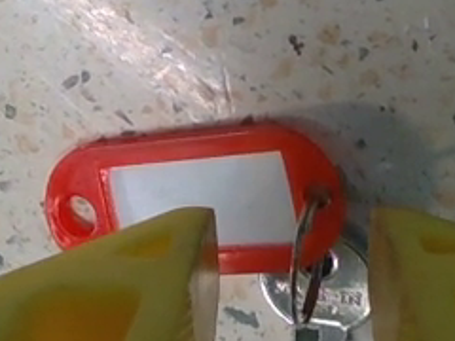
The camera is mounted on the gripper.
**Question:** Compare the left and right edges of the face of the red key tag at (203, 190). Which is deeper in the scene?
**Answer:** The left edge.

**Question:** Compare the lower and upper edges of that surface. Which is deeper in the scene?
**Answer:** The lower edge.

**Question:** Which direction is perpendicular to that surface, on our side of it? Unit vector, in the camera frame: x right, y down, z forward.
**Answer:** [-0.32, 0.37, -0.87]

